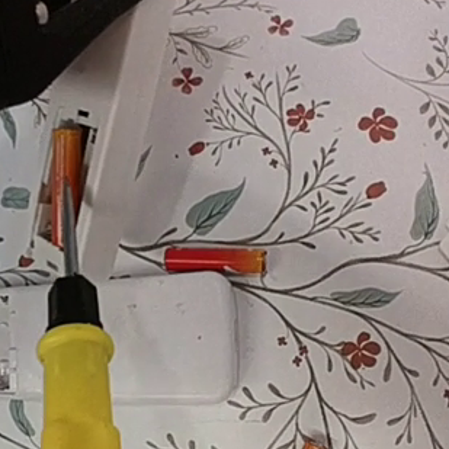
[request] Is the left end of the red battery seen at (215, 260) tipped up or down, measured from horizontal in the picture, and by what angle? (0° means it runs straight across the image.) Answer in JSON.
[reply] {"direction": "up", "degrees": 2}
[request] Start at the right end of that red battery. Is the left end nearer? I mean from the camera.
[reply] No
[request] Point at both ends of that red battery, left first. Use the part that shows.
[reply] (164, 258) and (266, 262)
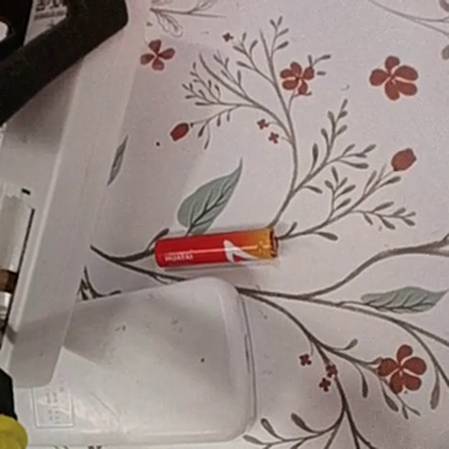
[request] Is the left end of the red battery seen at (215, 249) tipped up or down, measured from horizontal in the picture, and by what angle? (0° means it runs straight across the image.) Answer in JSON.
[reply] {"direction": "down", "degrees": 6}
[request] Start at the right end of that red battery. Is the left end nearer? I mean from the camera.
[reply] No
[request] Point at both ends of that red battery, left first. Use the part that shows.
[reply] (154, 256) and (277, 243)
